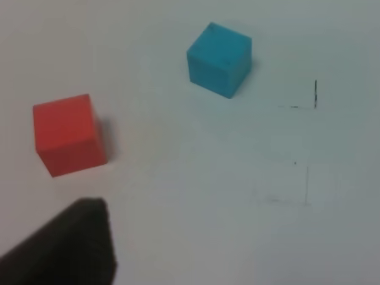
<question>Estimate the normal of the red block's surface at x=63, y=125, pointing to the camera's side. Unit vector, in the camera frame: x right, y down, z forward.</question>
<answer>[-0.05, -0.53, -0.85]</answer>
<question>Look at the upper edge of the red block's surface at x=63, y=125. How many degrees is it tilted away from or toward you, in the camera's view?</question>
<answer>35 degrees away</answer>
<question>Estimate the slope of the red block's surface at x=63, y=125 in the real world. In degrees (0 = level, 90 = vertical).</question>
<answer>2 degrees</answer>
